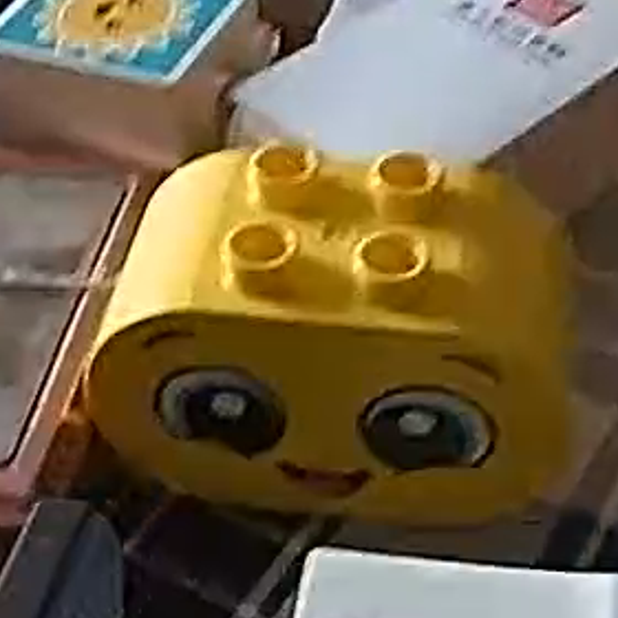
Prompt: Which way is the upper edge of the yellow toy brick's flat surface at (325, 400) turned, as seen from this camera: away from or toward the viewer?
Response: toward the viewer

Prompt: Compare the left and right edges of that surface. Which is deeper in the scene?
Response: the left edge

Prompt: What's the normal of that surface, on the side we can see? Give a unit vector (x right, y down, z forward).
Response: (-0.17, 0.67, -0.72)

